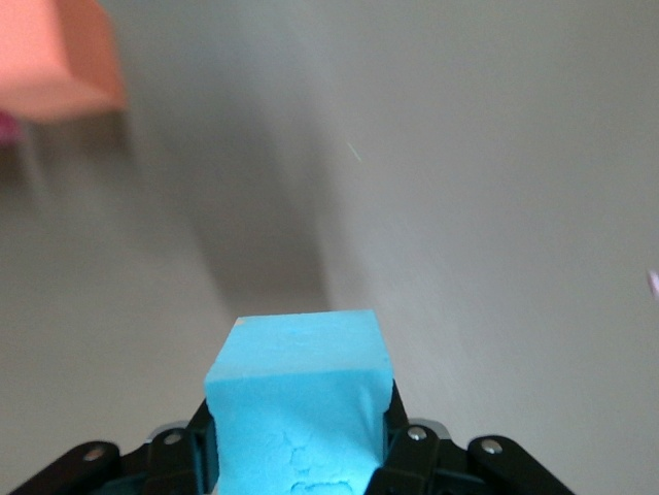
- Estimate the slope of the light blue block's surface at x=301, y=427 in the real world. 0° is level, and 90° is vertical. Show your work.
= Normal (right, down, forward): (0.04, 0.10, -0.99)
Up: (0.00, 0.09, -1.00)
Result: 3°
